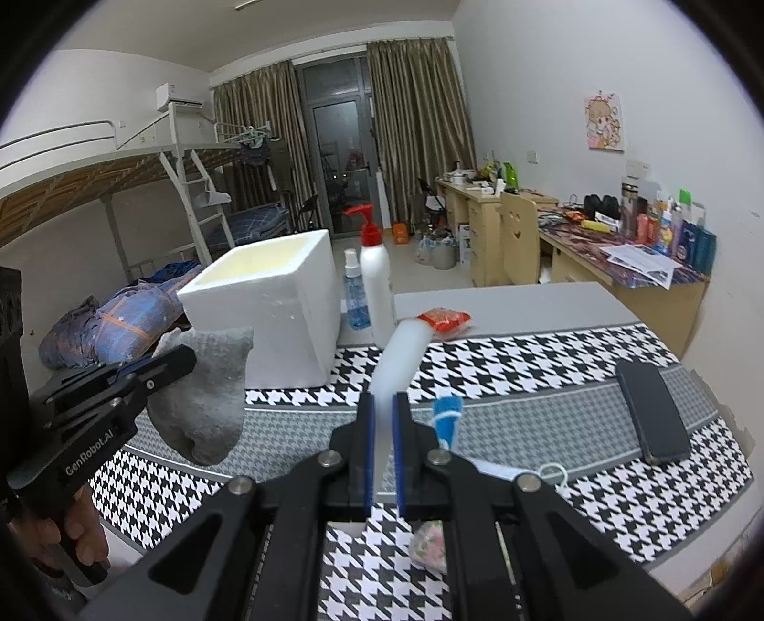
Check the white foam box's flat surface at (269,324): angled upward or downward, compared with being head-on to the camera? Downward
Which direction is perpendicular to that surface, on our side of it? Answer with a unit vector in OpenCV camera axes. x=-0.02, y=0.49, z=-0.87
